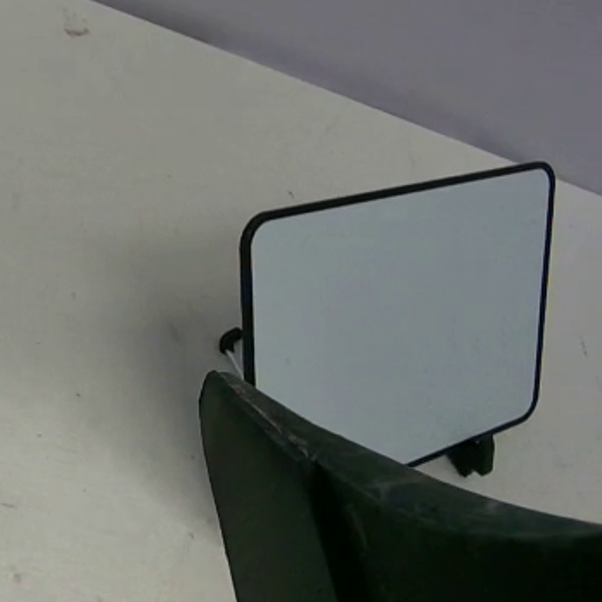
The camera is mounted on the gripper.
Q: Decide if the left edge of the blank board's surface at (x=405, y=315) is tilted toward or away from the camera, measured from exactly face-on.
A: toward
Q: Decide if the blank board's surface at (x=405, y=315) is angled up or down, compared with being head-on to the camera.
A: down
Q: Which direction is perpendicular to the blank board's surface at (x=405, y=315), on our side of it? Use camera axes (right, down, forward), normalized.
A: [0.69, 0.17, -0.70]
